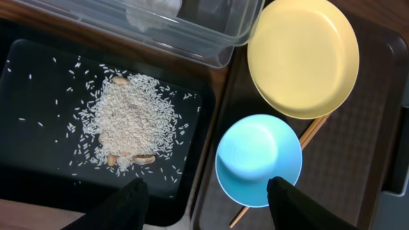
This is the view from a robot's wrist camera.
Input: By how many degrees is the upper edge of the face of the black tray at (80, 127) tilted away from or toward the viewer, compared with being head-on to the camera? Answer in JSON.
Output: {"direction": "toward", "degrees": 5}
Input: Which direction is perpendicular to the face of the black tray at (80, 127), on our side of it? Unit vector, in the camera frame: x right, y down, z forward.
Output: (0.18, 0.02, -0.98)
